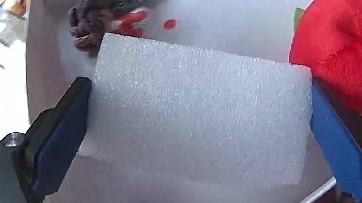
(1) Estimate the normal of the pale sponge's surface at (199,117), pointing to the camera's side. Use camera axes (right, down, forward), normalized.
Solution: (-0.07, -0.03, -1.00)
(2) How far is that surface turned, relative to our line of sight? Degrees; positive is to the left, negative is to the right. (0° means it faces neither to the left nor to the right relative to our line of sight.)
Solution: 0
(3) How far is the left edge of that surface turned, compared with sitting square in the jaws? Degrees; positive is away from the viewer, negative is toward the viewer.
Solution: 1
